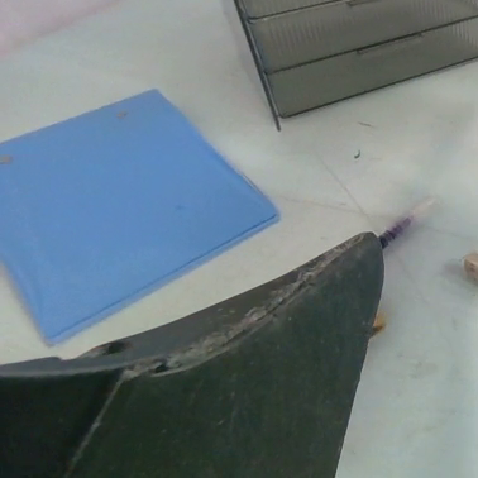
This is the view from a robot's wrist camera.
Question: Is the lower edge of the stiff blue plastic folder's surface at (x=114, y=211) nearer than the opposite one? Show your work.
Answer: Normal (right, down, forward): (-0.28, -0.64, -0.71)
Result: Yes.

